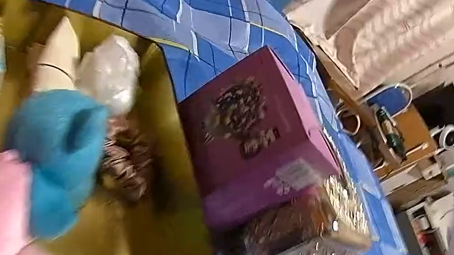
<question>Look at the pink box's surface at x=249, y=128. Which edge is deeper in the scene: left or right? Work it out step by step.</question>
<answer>Normal (right, down, forward): (-0.59, -0.43, -0.68)
Result: left</answer>
